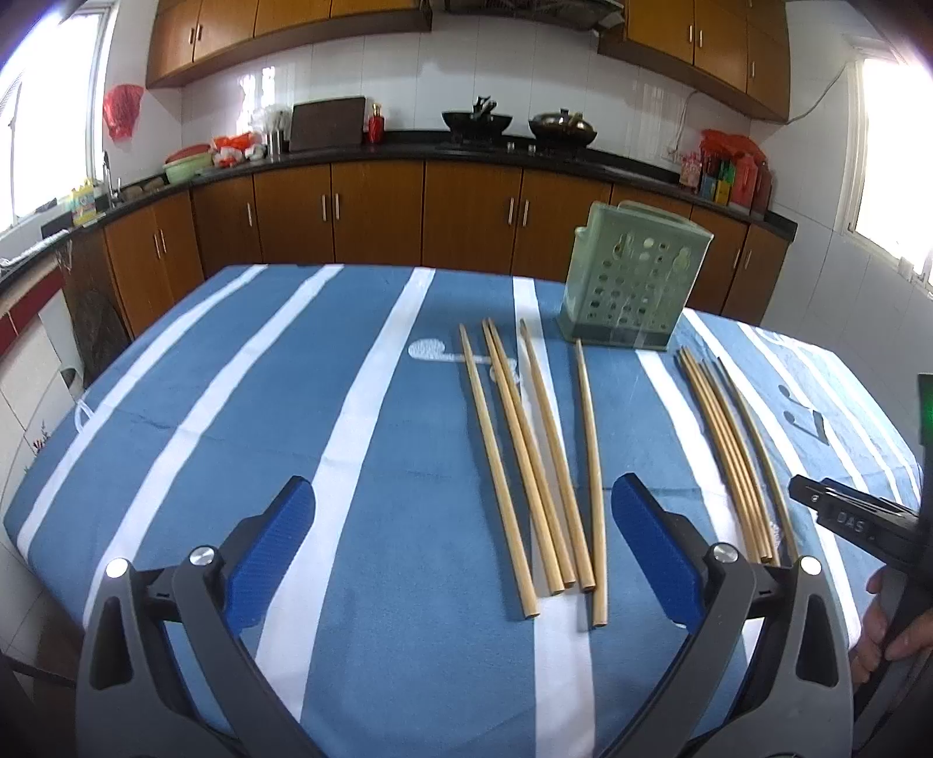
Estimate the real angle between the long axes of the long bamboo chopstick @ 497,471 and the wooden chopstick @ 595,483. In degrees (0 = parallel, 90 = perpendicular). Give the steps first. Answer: Ends: upper 460,324; lower 533,616
Axis, lower to upper (right, down, forward): x=-0.14, y=-0.62, z=0.77
Other ends: upper 577,339; lower 600,626
Other axis, lower to upper: x=0.17, y=-0.59, z=0.79
Result: 18 degrees
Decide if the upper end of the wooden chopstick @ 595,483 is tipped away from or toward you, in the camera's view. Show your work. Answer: Ends: upper 577,339; lower 600,626
Axis, lower to upper (right, down, forward): x=0.17, y=-0.59, z=0.79
Result: away from me
